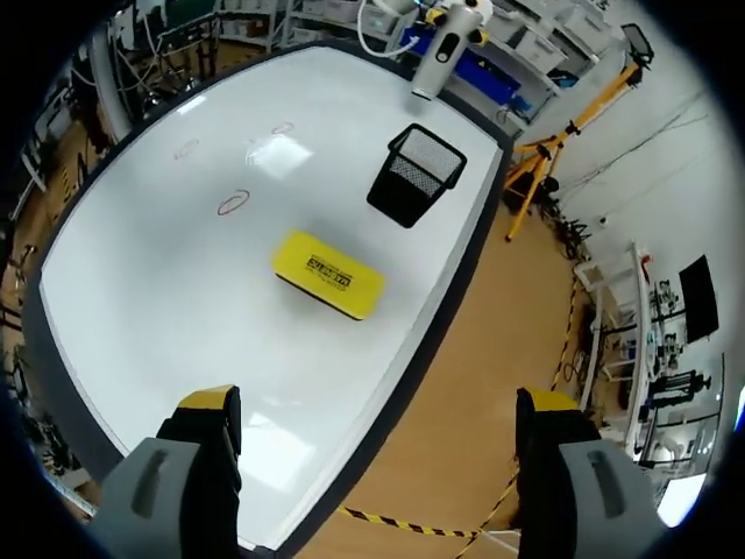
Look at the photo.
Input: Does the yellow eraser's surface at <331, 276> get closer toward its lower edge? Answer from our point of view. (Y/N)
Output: Y
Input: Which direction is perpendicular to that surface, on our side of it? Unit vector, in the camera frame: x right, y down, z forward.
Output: x=0.26, y=-0.27, z=-0.93
